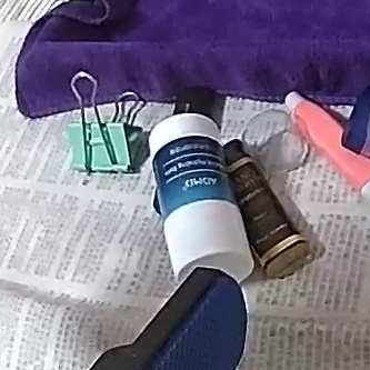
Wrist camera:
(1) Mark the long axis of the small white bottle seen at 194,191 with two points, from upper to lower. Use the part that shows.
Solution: 176,92 and 218,288
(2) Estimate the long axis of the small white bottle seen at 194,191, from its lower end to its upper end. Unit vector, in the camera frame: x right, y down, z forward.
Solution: [-0.16, -0.82, 0.55]
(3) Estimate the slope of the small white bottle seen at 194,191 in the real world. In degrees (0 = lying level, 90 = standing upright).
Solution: 5°.
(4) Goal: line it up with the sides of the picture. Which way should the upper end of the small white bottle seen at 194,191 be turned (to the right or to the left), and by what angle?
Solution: Turn it 12° right.
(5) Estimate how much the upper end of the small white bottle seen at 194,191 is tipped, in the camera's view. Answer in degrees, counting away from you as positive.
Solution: 34
